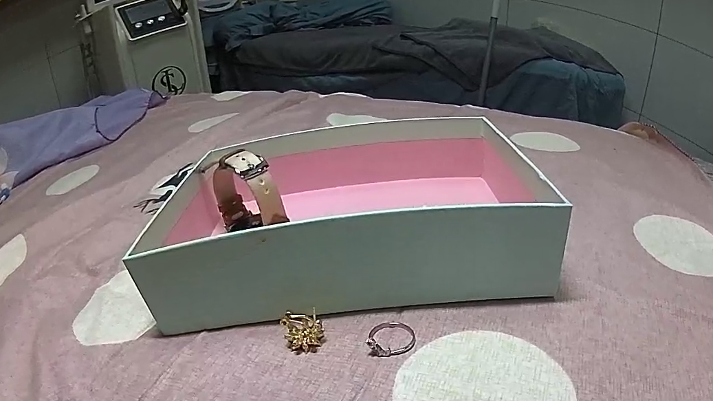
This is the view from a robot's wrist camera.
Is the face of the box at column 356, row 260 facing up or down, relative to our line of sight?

down

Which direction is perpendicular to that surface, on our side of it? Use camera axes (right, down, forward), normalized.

x=0.00, y=0.40, z=-0.92

